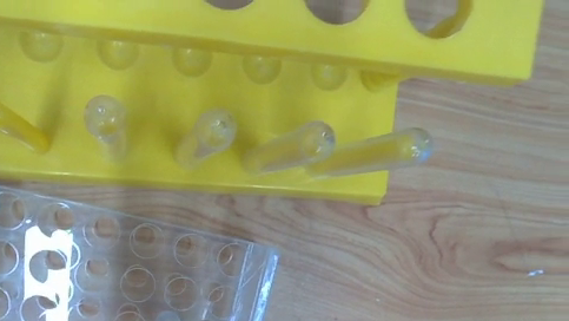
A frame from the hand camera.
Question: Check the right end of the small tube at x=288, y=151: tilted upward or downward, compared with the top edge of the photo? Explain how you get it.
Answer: Ends: right x=334, y=136; left x=244, y=166
Result: up

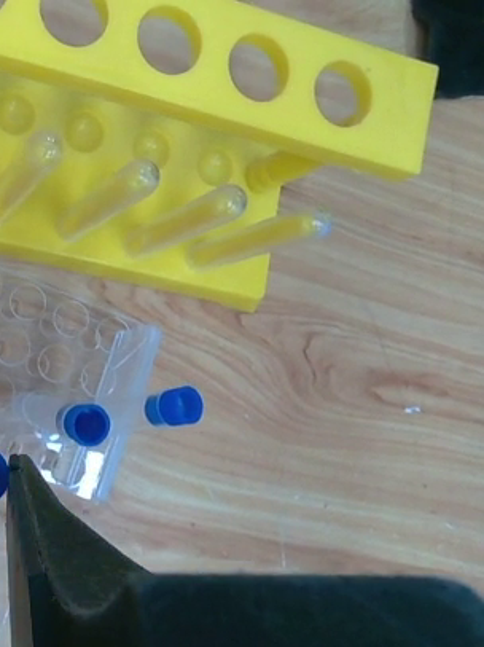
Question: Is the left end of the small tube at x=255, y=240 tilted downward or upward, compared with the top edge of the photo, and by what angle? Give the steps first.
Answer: Ends: left x=187, y=263; right x=329, y=216
Result: down by 19 deg

